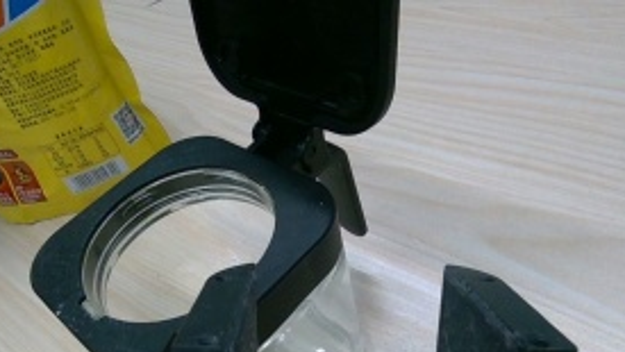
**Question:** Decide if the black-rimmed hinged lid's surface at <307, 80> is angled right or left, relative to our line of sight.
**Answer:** left

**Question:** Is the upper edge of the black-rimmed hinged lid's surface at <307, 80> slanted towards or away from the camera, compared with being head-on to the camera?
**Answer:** towards

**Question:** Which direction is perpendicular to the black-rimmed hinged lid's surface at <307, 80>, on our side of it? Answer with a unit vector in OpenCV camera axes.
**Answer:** (-0.68, 0.44, -0.59)

